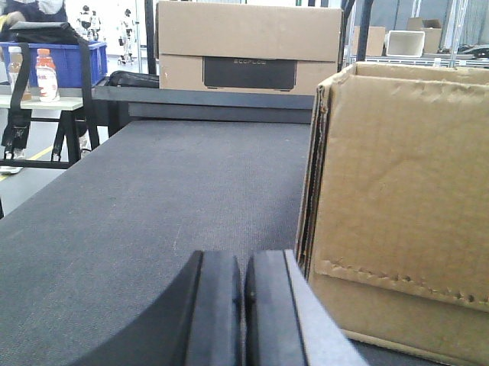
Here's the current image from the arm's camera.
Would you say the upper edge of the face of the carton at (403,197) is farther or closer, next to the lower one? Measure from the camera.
closer
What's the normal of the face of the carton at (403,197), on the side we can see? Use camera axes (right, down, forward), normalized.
[-0.29, 0.34, -0.89]
